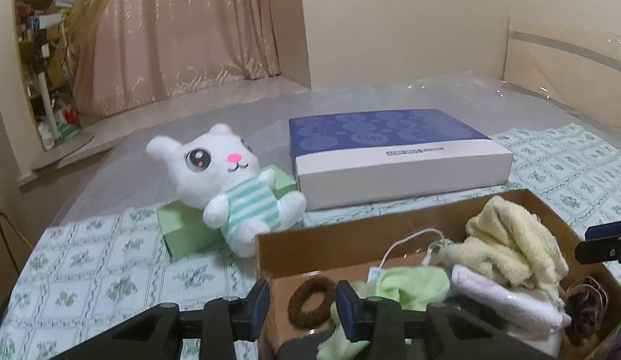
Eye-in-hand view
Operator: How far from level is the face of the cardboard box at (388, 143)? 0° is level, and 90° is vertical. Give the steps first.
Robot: Normal (right, down, forward): [-0.09, -0.88, -0.47]
Up: [-0.08, -0.87, -0.49]
Result: 1 degree.
